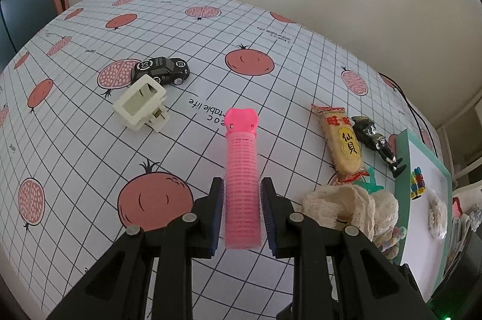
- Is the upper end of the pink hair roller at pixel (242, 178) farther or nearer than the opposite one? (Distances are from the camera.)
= Farther.
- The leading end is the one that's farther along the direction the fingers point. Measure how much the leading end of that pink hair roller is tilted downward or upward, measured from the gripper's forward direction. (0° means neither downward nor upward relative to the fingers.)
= 44° upward.
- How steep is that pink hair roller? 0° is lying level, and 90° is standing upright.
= 2°.
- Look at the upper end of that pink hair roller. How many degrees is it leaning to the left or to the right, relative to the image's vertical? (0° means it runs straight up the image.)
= 2° to the left.
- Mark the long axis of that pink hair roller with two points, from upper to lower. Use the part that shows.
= (239, 107) and (244, 249)
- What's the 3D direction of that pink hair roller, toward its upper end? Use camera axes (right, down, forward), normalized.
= x=-0.03, y=-0.92, z=0.39
